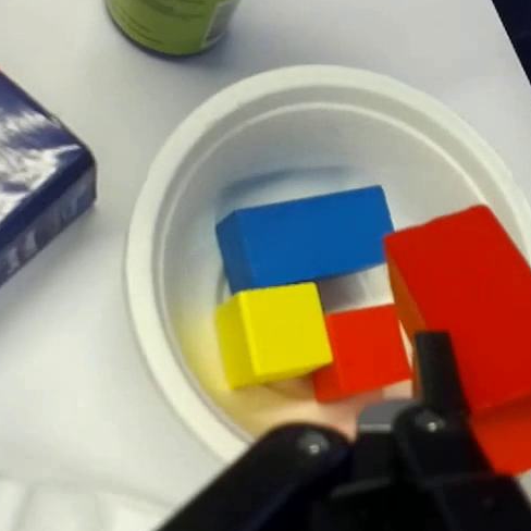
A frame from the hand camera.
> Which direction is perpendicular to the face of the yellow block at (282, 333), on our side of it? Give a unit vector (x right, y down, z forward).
[0.23, -0.27, -0.94]
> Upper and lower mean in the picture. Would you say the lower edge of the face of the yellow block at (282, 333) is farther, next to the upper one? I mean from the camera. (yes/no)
no
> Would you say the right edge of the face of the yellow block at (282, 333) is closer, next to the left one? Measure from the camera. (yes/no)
no
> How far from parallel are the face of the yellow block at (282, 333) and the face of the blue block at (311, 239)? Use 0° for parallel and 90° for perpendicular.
2°
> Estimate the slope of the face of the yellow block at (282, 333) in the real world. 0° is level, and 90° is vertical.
2°
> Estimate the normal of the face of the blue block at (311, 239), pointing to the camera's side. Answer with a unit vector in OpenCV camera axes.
[0.26, -0.25, -0.93]
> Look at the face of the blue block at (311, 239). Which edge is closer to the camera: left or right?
left
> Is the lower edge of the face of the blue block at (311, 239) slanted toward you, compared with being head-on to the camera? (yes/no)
yes
